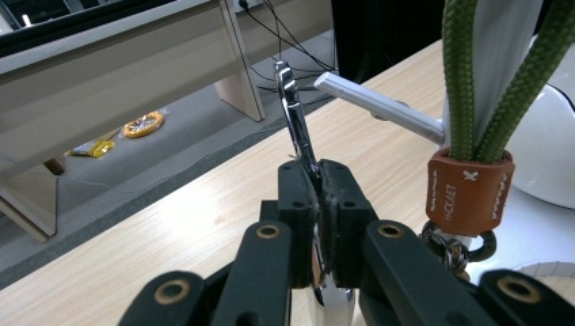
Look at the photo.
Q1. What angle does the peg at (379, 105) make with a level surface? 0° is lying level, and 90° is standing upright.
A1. 29°

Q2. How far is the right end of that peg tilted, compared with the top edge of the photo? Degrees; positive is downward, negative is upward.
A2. 24

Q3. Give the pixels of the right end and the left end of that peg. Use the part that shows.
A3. (447, 136) and (316, 76)

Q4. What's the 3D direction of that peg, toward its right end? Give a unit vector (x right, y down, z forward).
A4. (0.90, 0.43, -0.07)

